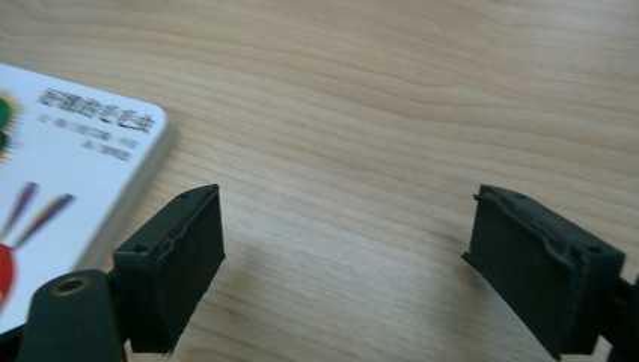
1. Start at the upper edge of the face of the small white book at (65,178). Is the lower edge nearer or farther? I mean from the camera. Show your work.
Normal (right, down, forward): (-0.01, -0.45, -0.89)
Result: nearer
